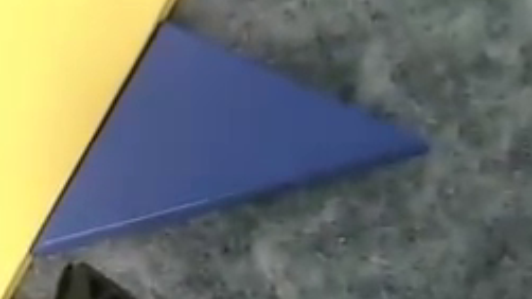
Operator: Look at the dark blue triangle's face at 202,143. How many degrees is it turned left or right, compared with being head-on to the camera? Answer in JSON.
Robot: {"direction": "left", "degrees": 6}
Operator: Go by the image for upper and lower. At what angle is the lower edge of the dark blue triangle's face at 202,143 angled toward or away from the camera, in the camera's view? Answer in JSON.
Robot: {"direction": "toward", "degrees": 8}
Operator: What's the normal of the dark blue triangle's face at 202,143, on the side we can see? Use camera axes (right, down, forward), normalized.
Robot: x=-0.05, y=-0.13, z=-0.99
